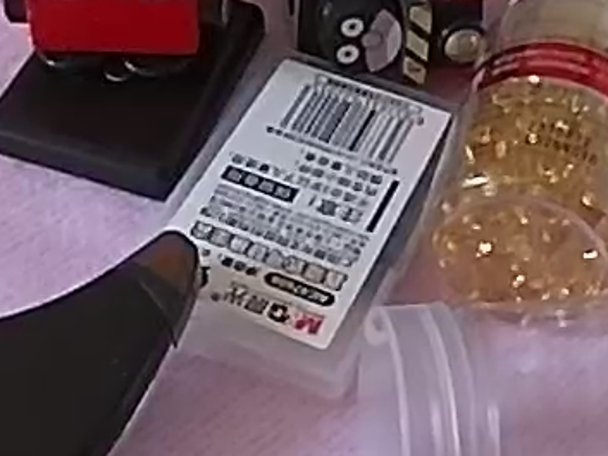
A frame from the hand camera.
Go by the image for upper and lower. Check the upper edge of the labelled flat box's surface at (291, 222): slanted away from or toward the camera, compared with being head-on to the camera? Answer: away
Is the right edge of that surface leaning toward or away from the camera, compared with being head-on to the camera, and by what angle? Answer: away by 3 deg
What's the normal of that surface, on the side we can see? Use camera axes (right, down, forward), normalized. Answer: (0.05, -0.64, -0.77)
